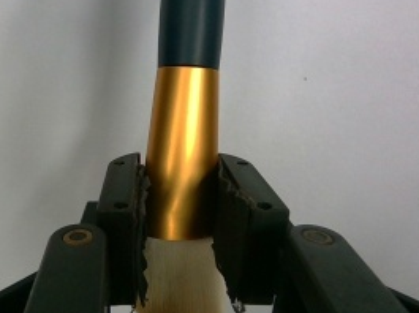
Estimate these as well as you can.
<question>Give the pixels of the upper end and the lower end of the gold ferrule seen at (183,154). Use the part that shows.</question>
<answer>(185,67) and (181,240)</answer>
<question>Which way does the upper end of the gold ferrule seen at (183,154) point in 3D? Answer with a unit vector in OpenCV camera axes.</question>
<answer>x=0.02, y=-1.00, z=0.04</answer>
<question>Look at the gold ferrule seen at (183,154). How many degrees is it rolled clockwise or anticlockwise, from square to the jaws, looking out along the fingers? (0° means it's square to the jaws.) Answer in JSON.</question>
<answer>{"direction": "clockwise", "degrees": 2}</answer>
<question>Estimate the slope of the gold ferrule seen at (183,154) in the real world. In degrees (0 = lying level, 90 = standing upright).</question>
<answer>13 degrees.</answer>
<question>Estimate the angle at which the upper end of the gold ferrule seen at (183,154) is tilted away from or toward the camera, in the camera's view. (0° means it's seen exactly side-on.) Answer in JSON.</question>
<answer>{"direction": "away", "degrees": 2}</answer>
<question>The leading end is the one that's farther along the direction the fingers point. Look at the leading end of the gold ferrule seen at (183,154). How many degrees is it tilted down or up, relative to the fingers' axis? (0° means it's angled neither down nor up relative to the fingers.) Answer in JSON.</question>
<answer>{"direction": "up", "degrees": 73}</answer>
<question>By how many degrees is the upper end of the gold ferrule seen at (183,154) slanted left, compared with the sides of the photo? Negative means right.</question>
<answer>-2</answer>
